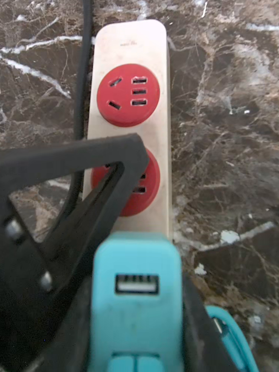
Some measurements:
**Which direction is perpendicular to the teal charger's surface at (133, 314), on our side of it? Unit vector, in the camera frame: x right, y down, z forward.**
x=-0.02, y=-0.06, z=-1.00

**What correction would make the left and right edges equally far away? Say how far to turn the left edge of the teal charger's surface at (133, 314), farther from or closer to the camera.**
turn it 3 degrees closer to the camera

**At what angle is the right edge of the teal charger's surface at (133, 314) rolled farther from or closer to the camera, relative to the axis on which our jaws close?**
2 degrees closer to the camera

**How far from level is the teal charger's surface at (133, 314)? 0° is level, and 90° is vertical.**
14 degrees

